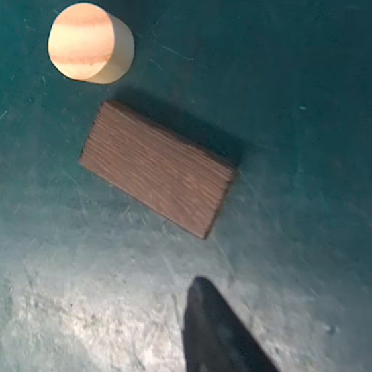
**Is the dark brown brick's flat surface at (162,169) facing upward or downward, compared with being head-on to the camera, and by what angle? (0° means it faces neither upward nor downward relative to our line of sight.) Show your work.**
Normal (right, down, forward): [-0.17, 0.15, -0.97]
Result: down by 7 degrees

